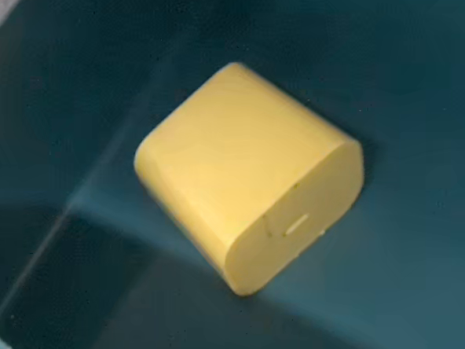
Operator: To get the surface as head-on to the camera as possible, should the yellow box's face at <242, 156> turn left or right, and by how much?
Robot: turn it right by 16°
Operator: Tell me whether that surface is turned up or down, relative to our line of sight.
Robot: up
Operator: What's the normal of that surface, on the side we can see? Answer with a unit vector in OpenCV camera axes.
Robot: (-0.25, -0.52, -0.82)
